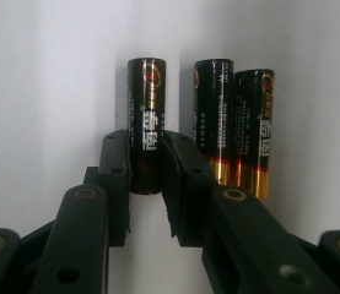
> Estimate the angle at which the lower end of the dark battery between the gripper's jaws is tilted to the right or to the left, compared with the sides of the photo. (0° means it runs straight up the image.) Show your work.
Ends: lower [145, 194]; upper [146, 58]
Result: 0°
